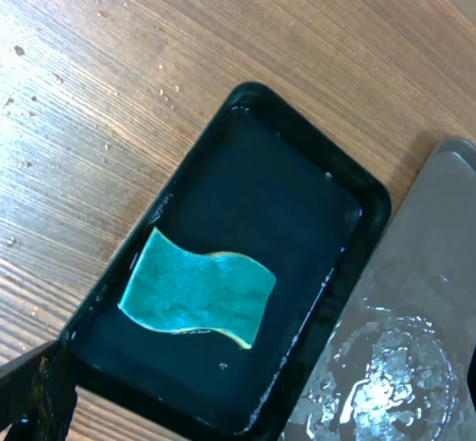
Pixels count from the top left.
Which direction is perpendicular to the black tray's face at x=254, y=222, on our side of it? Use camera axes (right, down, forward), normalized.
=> x=0.31, y=-0.08, z=-0.95
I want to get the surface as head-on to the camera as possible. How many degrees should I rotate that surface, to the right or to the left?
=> turn it 20 deg left
